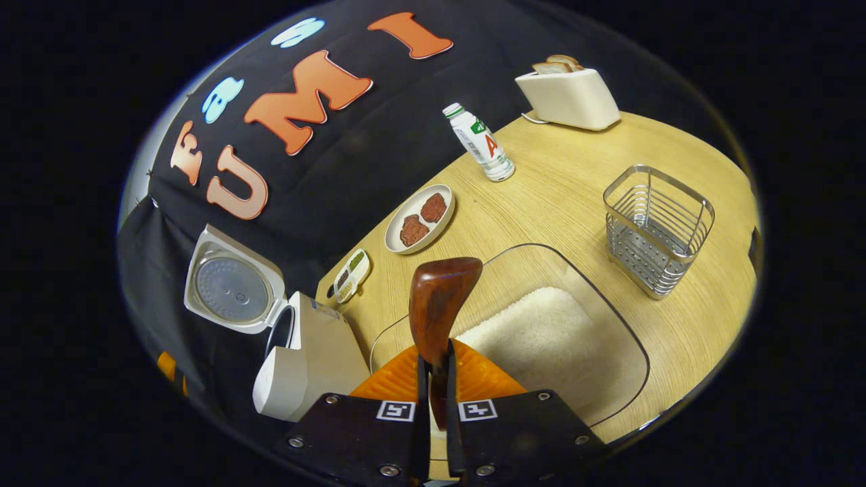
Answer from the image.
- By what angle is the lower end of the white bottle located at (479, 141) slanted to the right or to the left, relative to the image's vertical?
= to the right by 37°
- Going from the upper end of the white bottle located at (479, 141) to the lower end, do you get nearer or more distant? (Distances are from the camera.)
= more distant
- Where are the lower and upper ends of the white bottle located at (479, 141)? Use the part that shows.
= (505, 179) and (449, 105)
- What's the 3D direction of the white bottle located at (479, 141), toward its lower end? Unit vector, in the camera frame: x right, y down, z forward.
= x=0.59, y=0.62, z=0.51
